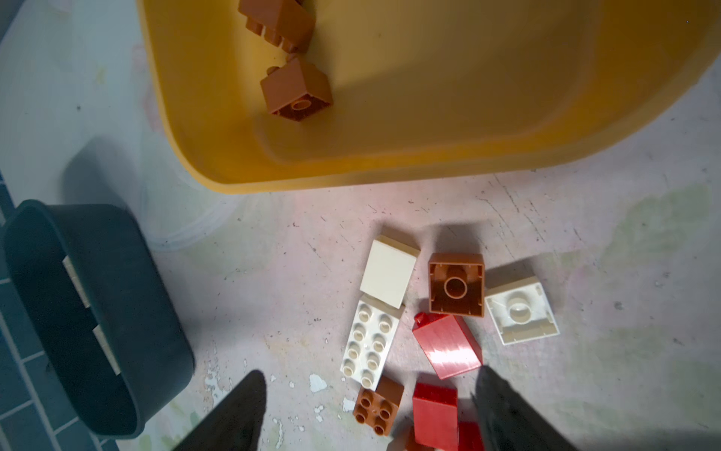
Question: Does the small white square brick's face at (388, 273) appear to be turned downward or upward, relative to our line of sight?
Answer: down

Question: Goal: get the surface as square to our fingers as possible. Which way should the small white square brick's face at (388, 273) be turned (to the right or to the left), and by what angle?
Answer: turn it 21 deg right

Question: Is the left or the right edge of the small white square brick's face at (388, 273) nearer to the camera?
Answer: right

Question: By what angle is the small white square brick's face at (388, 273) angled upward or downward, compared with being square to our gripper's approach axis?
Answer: 15 deg up

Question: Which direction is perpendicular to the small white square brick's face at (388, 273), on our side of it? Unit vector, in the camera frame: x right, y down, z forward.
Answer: (-0.36, 0.16, -0.92)

